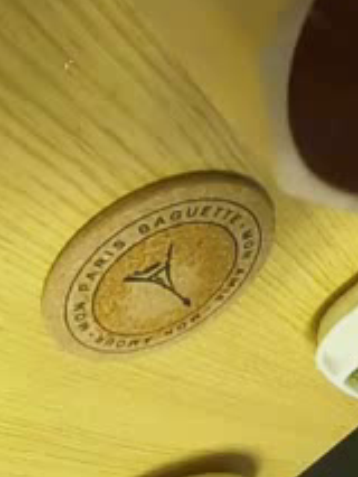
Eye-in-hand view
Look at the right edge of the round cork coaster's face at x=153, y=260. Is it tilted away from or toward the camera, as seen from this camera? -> Away
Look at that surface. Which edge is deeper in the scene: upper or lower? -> Lower
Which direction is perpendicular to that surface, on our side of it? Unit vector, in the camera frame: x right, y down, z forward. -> [0.53, 0.63, -0.57]
